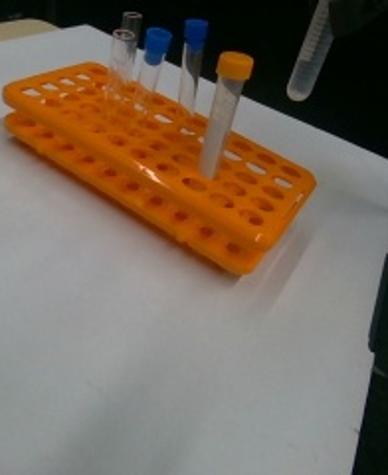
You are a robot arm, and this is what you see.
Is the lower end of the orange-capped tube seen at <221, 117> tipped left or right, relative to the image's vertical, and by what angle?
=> left by 14°
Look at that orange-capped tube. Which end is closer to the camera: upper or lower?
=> upper
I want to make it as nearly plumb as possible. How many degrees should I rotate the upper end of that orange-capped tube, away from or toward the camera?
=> turn it toward the camera by 1°
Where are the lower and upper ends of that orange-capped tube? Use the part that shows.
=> <205, 176> and <237, 52>
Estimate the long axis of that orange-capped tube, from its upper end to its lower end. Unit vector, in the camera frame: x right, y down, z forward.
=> [-0.20, 0.77, 0.60]
